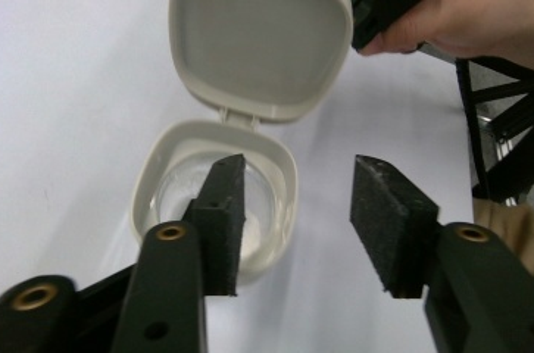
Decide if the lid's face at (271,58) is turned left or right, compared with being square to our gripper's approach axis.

left

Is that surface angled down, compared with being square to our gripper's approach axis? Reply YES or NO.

YES

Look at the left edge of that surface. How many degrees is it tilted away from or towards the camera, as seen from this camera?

17° away

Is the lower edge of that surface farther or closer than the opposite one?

farther

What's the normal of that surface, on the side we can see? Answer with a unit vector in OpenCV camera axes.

[-0.24, 0.83, -0.50]

